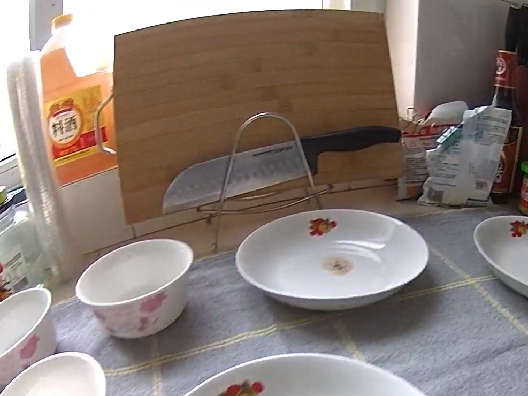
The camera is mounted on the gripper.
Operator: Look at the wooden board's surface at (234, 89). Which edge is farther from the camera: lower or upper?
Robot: upper
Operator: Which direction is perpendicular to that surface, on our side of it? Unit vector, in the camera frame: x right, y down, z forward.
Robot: (0.15, -0.08, -0.99)
